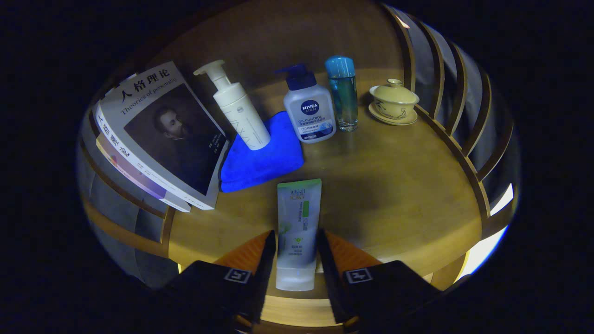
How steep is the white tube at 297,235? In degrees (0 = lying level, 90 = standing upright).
1°
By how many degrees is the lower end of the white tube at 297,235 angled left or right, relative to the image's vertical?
2° left
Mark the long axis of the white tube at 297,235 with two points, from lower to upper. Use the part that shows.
295,290 and 299,177
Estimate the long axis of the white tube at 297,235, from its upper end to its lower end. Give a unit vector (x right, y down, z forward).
(-0.04, 0.81, -0.58)
